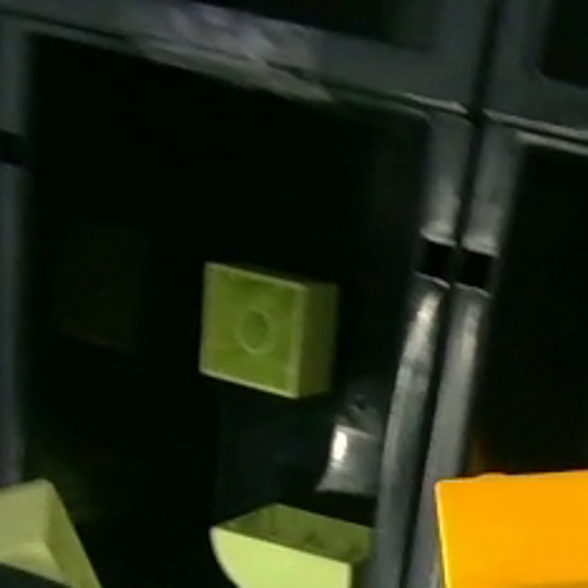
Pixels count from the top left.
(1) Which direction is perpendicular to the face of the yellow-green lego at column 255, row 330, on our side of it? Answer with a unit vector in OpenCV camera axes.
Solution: x=-0.46, y=0.01, z=-0.89
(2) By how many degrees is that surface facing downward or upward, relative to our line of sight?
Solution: 3 degrees down
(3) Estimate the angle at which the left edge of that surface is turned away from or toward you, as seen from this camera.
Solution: 30 degrees away
